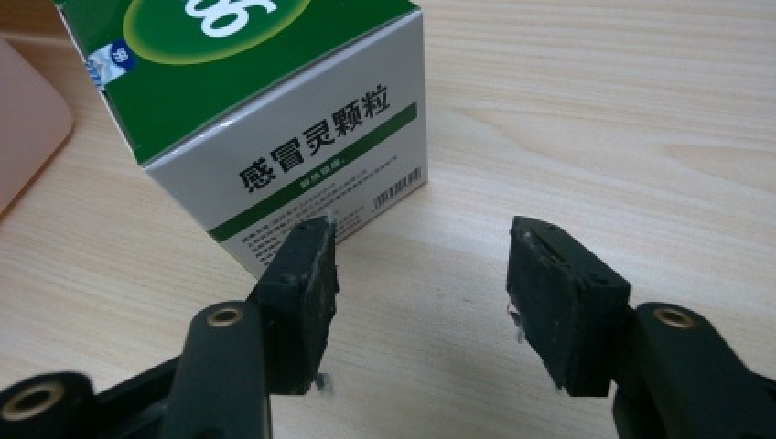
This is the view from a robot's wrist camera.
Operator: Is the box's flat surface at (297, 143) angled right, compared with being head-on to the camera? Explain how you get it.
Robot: Normal (right, down, forward): x=0.60, y=0.66, z=-0.45
Result: Yep.
